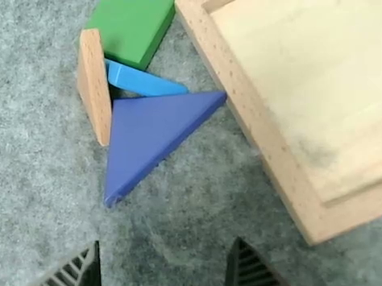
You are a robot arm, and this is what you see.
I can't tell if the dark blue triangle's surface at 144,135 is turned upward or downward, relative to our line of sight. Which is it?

upward

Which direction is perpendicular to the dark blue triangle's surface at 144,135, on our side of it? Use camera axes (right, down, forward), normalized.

(0.00, -0.42, -0.91)

